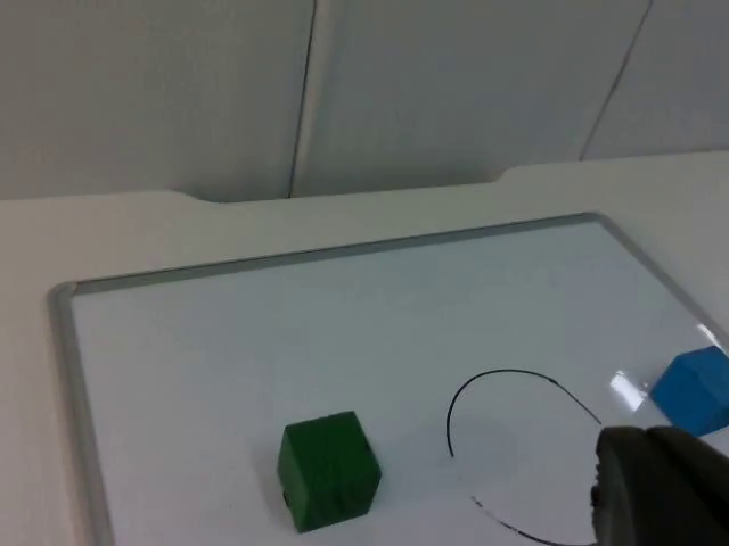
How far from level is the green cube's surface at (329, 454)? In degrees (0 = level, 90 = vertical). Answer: 4°
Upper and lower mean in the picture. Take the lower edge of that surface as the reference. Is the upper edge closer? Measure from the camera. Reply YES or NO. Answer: NO
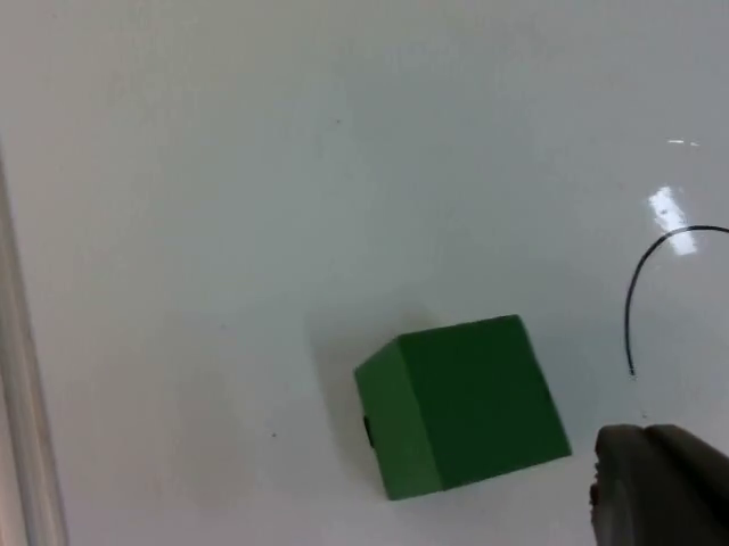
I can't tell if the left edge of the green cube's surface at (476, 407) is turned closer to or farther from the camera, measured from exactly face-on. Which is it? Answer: Closer
